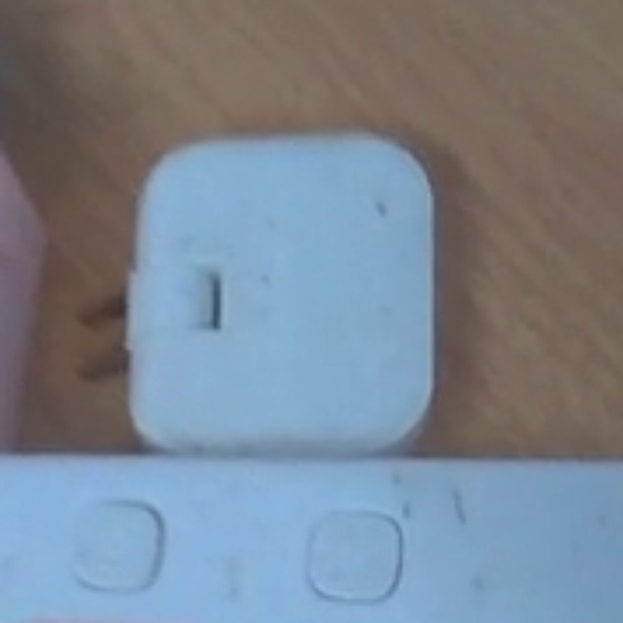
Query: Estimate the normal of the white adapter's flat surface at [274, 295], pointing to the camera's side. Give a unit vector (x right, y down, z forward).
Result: (-0.07, -0.45, -0.89)
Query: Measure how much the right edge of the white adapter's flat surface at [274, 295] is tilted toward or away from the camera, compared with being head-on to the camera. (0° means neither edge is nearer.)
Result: Toward the camera by 6°
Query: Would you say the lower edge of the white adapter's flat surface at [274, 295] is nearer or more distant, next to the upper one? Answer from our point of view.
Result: Nearer
